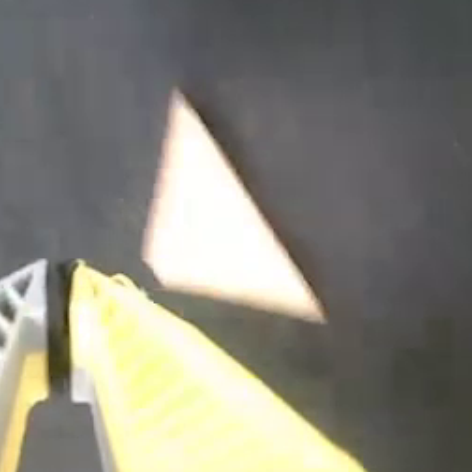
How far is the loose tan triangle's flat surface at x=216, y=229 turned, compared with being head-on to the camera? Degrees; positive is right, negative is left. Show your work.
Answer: Normal (right, down, forward): [0.11, 0.35, -0.93]
Result: 6
